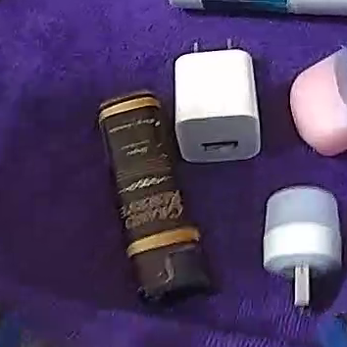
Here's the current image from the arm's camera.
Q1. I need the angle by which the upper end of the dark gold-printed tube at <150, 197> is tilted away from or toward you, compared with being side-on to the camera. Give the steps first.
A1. Ends: upper <126, 94>; lower <175, 299>
Axis, lower to upper (right, down, forward): [-0.22, -0.82, 0.54]
Result: Away by 32°.

